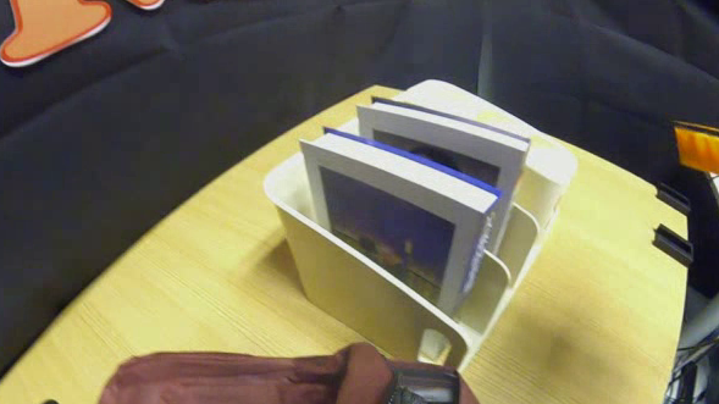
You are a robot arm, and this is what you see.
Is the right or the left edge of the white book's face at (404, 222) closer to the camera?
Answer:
right
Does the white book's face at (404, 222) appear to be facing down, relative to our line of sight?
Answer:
yep
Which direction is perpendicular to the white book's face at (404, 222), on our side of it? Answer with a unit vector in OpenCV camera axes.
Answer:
x=-0.64, y=0.48, z=-0.60
